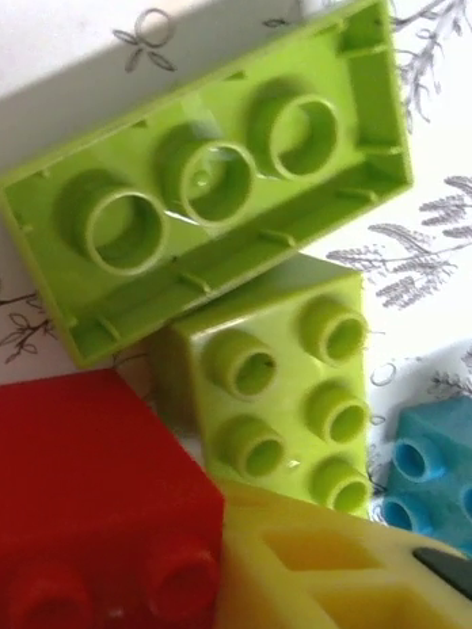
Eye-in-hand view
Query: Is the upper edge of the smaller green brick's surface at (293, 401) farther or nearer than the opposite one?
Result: nearer
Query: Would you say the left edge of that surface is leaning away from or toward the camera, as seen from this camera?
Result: toward the camera
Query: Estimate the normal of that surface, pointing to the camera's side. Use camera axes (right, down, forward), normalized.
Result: [0.52, 0.30, -0.80]
